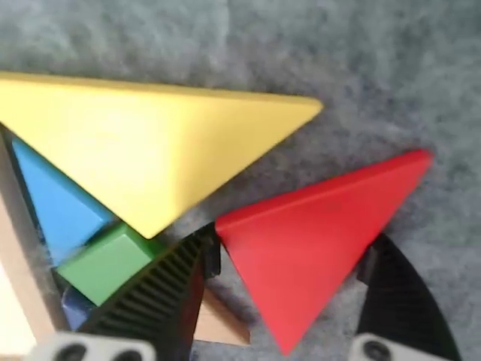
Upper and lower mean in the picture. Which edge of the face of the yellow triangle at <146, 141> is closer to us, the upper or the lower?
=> the upper edge
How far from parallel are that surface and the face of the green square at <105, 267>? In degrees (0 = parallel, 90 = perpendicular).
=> 3°
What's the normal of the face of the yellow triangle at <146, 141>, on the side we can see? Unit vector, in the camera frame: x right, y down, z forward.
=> (-0.01, 0.50, -0.87)
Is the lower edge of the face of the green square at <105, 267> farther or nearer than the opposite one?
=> farther
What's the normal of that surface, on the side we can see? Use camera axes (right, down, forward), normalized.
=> (-0.06, 0.50, -0.87)
